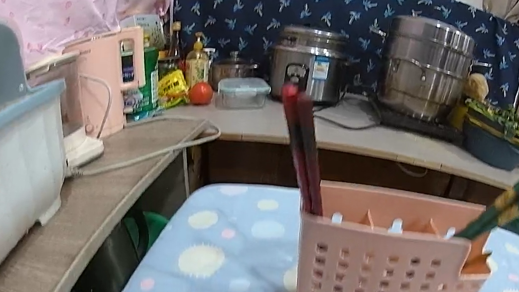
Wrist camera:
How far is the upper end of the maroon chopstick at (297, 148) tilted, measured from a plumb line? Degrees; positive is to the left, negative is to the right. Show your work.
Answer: Ends: upper (286, 83); lower (308, 213)
Axis, lower to upper (right, down, forward): [-0.23, -0.78, -0.58]
Up: [0.02, -0.93, -0.36]
Result: 12
